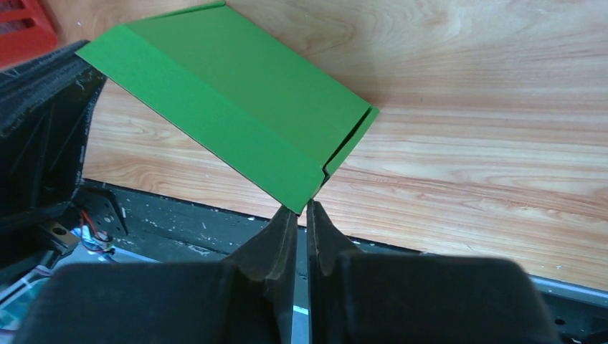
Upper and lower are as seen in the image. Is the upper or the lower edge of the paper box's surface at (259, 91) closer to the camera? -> Lower.
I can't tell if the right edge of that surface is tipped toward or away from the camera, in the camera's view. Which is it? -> Away.
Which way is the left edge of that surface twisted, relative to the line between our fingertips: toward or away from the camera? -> Toward.
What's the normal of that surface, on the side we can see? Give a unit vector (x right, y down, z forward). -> (0.41, -0.63, -0.66)
